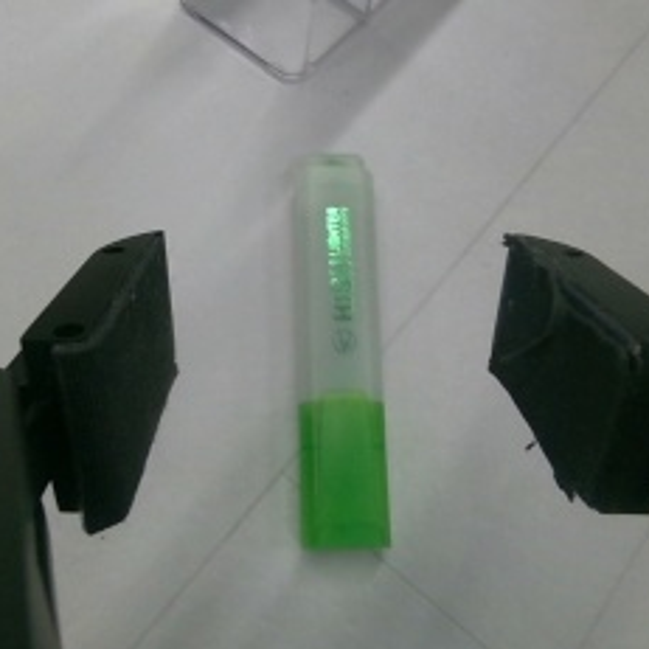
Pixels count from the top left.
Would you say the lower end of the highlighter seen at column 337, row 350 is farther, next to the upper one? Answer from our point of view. No
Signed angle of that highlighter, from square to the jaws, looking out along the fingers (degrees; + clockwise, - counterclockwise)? -1
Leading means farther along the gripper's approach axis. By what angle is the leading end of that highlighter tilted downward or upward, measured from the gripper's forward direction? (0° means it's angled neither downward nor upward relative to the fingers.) Upward by 54 degrees
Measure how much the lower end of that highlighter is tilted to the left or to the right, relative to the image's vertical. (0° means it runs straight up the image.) To the right by 2 degrees
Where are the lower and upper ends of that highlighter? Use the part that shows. column 343, row 549 and column 331, row 155
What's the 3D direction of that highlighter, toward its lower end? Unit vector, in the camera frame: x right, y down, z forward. [0.02, 0.94, -0.34]
